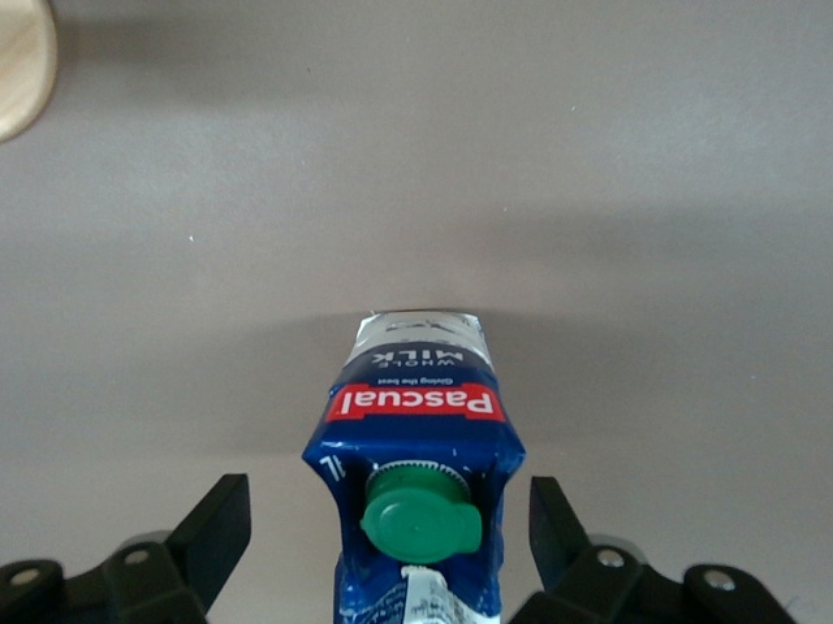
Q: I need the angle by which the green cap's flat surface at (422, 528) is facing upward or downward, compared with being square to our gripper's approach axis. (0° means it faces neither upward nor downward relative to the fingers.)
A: downward by 13°
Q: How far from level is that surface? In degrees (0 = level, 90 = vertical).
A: 6°
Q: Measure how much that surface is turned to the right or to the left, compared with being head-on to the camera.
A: to the left by 3°
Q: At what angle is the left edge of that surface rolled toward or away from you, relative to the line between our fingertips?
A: away from me by 3°
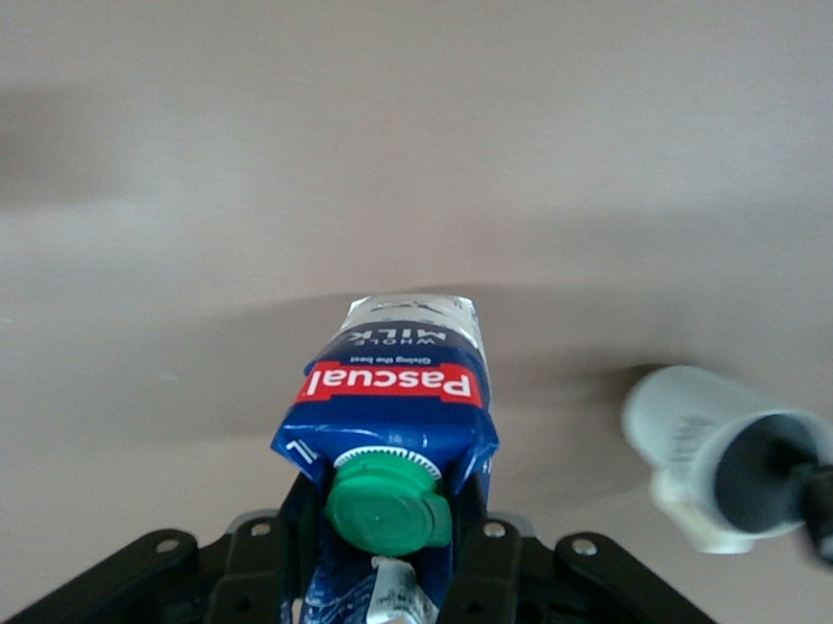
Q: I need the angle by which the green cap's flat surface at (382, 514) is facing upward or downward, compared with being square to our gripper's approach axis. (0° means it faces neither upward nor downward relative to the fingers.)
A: downward by 16°
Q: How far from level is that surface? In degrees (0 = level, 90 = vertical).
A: 14°
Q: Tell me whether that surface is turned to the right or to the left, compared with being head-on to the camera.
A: to the left
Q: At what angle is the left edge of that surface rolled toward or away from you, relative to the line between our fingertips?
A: away from me by 9°
